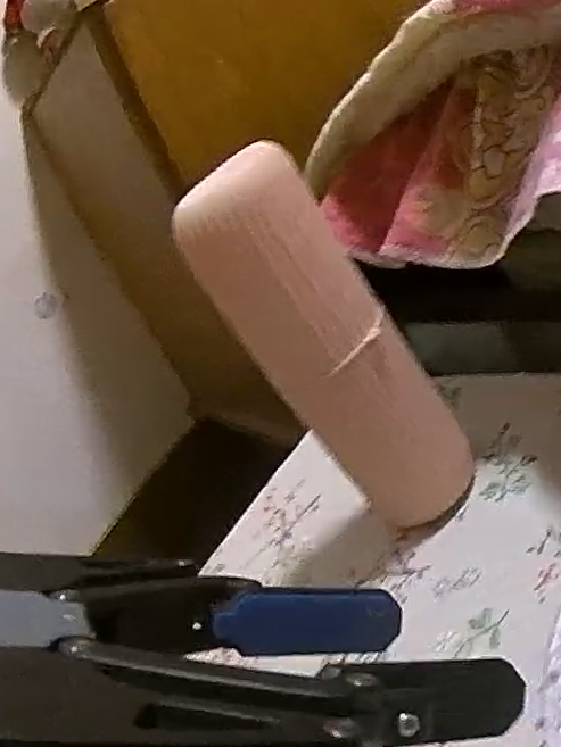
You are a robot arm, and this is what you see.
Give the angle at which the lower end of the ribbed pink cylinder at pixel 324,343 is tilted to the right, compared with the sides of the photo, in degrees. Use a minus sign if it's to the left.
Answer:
35
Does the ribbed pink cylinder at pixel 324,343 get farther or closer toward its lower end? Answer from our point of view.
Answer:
farther
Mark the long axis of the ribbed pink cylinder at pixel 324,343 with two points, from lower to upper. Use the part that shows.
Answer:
451,510 and 213,170
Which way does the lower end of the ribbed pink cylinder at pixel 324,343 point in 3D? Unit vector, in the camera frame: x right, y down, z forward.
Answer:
x=0.61, y=0.73, z=0.31
